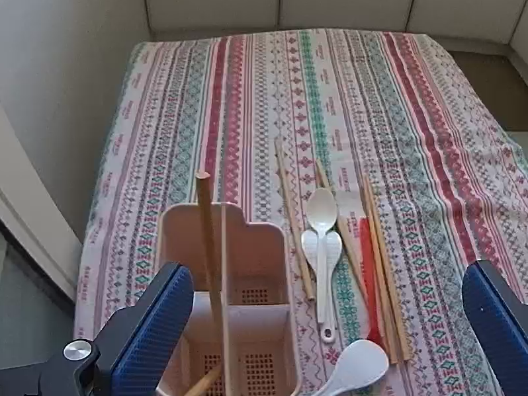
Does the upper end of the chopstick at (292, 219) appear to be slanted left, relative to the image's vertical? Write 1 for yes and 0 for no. 1
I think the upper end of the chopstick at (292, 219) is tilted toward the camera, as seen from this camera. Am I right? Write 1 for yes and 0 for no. 0
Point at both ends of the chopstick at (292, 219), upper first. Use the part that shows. (274, 138) and (311, 300)
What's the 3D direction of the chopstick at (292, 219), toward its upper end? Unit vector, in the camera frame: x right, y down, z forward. [-0.13, -0.77, 0.62]
